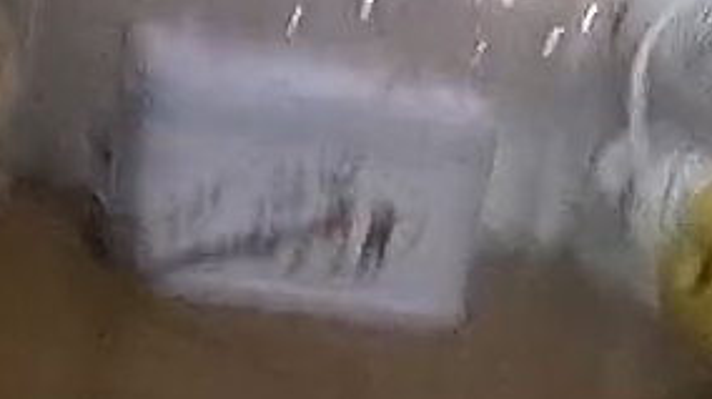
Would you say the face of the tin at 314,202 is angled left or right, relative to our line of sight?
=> right
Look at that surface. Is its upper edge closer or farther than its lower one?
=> closer
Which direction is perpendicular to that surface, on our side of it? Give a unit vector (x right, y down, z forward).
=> x=0.26, y=0.19, z=-0.95
